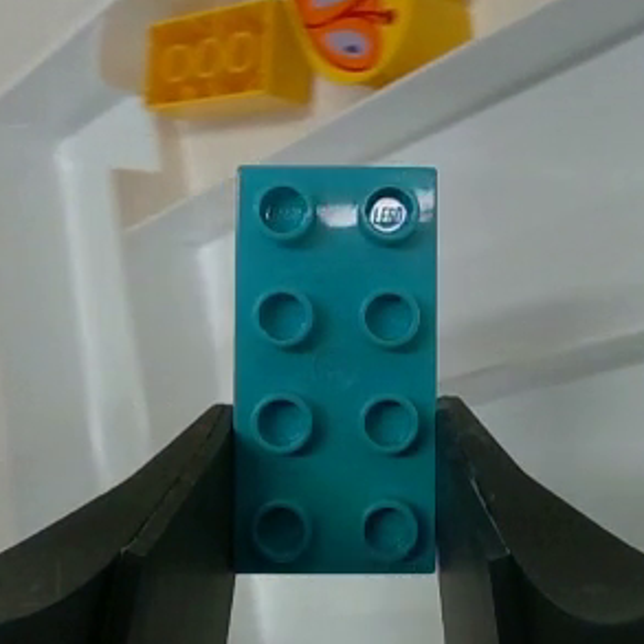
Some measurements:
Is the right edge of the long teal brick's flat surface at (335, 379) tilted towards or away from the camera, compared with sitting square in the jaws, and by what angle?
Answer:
2° away from the camera
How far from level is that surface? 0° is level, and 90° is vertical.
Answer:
41°
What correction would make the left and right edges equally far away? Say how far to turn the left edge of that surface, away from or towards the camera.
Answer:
turn it 1° towards the camera
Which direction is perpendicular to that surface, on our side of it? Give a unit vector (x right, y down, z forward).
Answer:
[-0.03, -0.03, -1.00]
